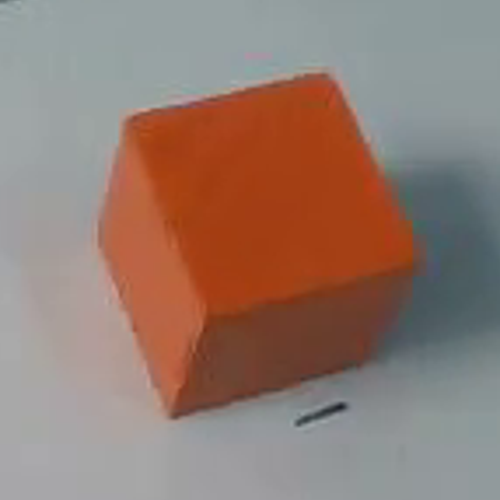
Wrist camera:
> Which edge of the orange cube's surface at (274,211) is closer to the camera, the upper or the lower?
lower
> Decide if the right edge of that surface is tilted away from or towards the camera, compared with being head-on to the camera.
away
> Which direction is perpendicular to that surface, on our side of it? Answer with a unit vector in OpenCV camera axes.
x=0.17, y=-0.49, z=-0.86
